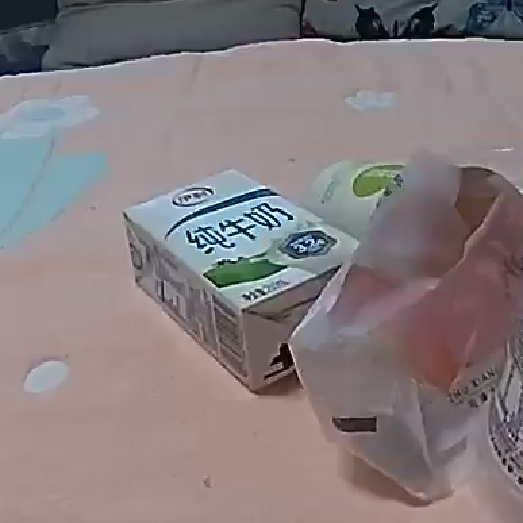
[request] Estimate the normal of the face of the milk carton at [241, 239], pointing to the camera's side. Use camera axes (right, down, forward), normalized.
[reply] x=-0.09, y=-0.85, z=-0.52
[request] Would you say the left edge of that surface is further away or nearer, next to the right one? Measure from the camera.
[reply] Further away.
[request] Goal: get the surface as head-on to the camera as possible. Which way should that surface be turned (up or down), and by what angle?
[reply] Turn it down by 60 degrees.
